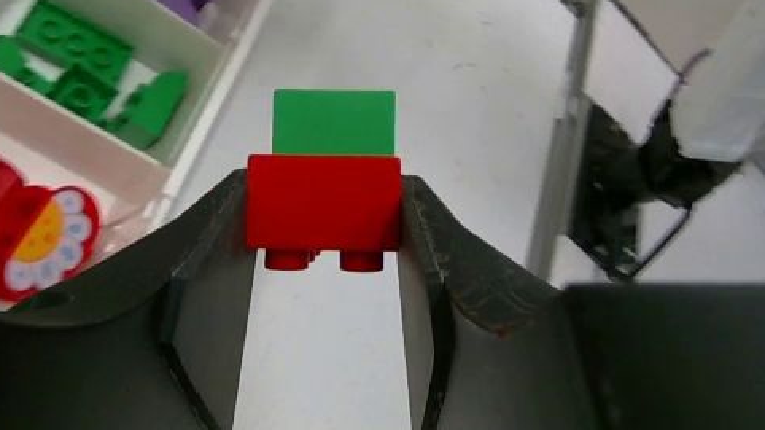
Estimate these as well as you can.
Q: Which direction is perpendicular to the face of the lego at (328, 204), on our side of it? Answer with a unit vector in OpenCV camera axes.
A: x=0.00, y=0.03, z=-1.00
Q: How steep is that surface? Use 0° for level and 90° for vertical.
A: 42°.
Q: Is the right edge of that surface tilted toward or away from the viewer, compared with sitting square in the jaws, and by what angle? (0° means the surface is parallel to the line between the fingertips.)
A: 3° toward the viewer.
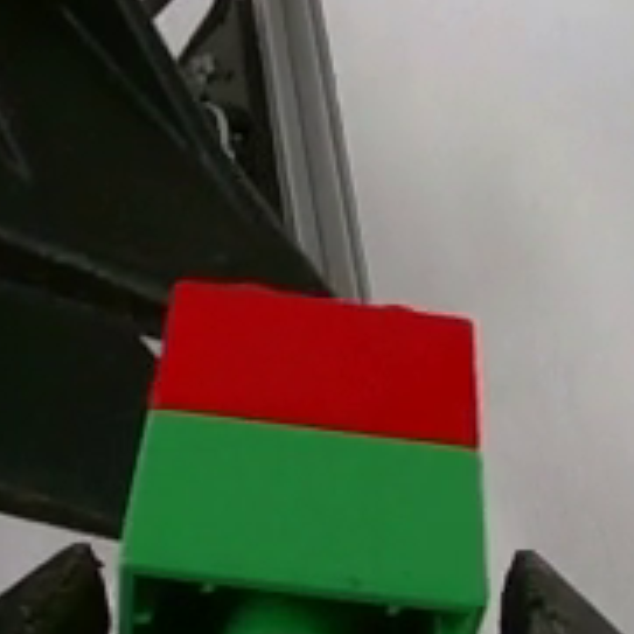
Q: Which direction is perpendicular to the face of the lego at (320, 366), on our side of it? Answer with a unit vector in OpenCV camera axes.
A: x=0.07, y=-0.75, z=-0.66
